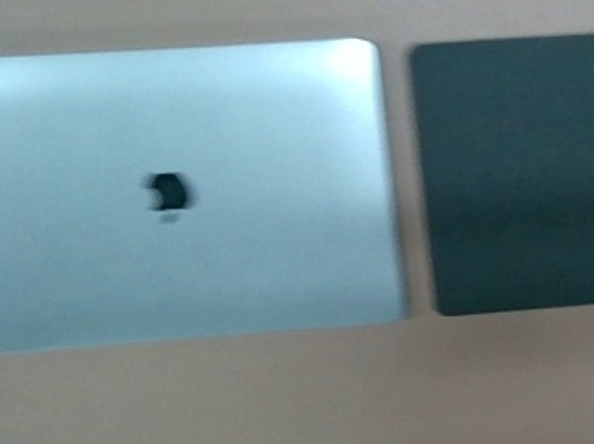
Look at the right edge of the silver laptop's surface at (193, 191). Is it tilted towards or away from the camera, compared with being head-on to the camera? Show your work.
Normal (right, down, forward): x=-0.30, y=0.25, z=-0.92
Result: Towards
